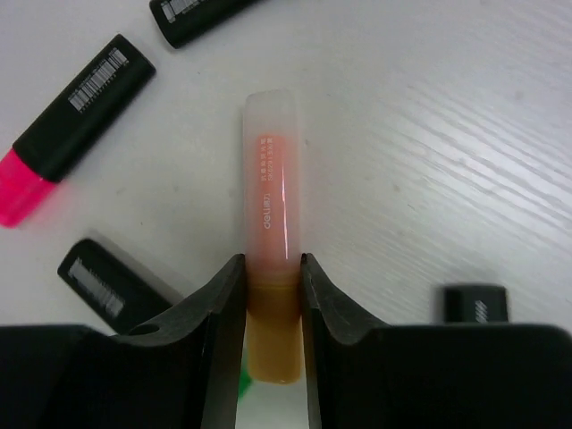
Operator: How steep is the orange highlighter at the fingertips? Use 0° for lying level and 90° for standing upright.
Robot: 7°.
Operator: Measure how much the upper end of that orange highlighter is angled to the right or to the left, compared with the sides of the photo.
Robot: 0°.
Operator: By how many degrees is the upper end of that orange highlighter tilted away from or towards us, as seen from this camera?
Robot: Away by 3°.
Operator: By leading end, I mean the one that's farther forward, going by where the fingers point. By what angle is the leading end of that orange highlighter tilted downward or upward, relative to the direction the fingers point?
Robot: Up by 35°.
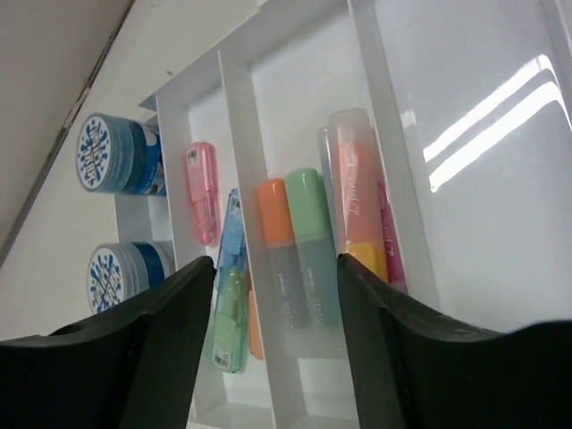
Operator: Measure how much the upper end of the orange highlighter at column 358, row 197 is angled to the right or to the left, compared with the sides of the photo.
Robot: Left by 7°.
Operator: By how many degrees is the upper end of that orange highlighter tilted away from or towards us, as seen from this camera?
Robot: Away by 15°.
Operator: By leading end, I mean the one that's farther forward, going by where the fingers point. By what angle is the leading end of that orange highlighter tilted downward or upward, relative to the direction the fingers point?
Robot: Up by 28°.
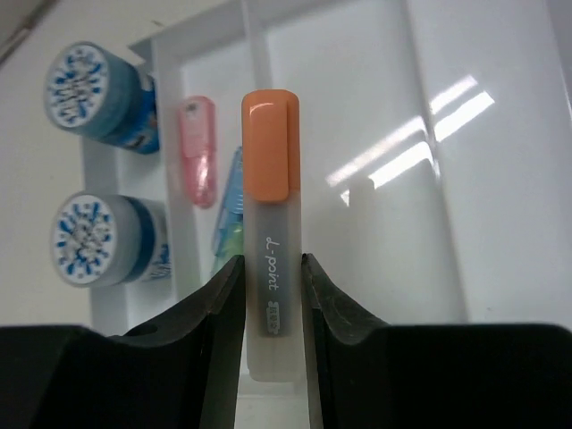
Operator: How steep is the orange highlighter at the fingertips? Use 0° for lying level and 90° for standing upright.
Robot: 9°.
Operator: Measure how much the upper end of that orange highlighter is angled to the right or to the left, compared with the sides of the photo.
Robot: 0°.
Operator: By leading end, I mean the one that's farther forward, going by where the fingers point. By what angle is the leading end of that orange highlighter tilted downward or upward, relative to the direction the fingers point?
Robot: Up by 44°.
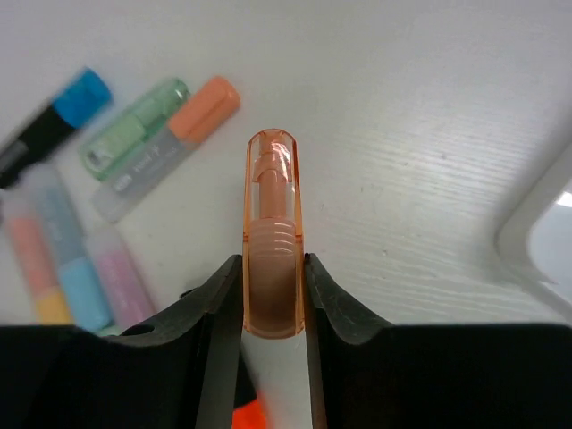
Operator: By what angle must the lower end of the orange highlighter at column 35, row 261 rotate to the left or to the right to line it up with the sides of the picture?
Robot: Turn it left by 20°.
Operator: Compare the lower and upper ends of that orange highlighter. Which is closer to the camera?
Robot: Lower.
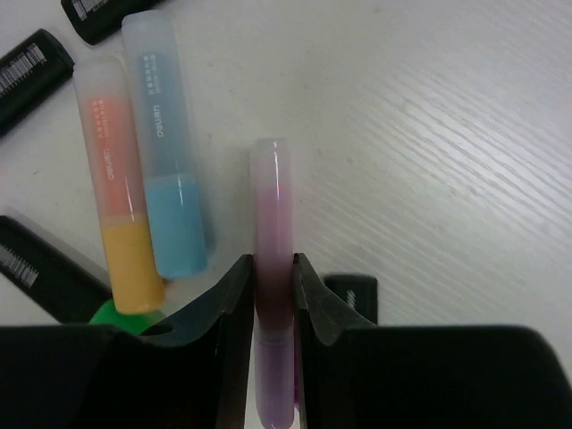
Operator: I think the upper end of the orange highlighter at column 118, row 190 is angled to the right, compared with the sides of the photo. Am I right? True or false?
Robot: False.
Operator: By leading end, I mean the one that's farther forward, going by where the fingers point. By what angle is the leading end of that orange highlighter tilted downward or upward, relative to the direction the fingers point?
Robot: Up by 42°.
